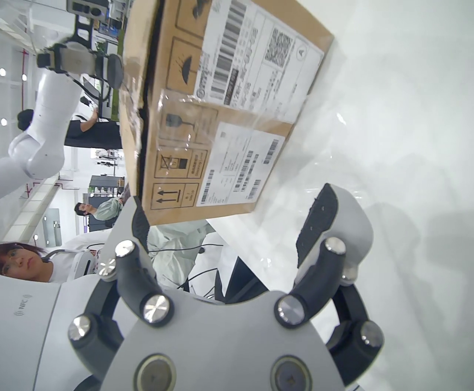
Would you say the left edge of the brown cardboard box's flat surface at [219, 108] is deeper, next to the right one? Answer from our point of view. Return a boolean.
False
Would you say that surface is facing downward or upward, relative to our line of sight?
Downward.
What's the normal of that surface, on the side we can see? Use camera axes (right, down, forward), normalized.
x=0.49, y=0.60, z=-0.63
